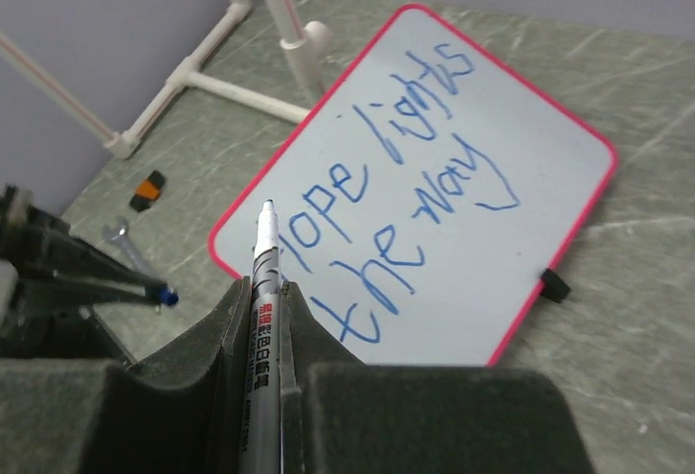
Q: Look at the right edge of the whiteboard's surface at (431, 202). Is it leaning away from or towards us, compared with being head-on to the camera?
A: Away.
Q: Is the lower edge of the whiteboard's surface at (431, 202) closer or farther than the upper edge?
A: Closer.
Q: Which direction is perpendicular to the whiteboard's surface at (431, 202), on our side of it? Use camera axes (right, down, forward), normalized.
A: x=0.21, y=-0.18, z=-0.96
